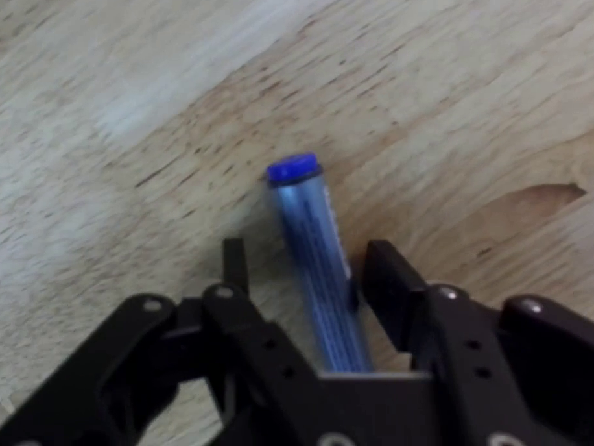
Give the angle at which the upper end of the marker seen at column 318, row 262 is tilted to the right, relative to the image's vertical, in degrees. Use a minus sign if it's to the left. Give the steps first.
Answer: Ends: upper column 290, row 156; lower column 349, row 375
Result: -15
